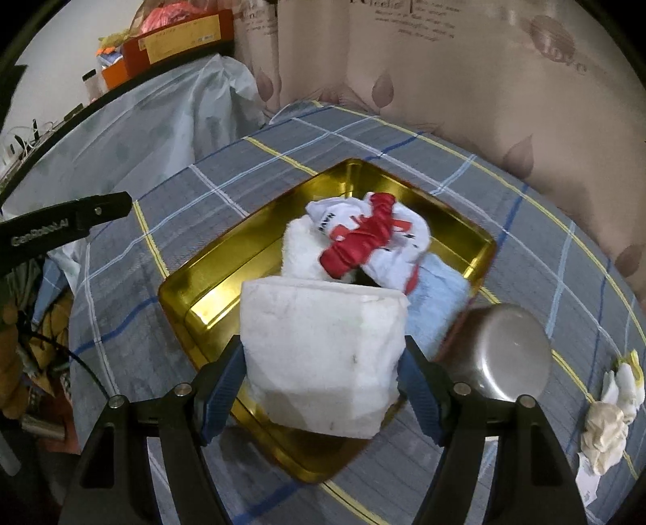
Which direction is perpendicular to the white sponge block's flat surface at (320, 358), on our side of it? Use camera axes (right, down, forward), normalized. x=-0.21, y=0.02, z=-0.98
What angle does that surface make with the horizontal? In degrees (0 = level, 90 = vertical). 38°.
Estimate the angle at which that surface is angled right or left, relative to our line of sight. Left by 13°.
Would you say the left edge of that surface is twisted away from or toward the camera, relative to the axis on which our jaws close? Away from the camera.
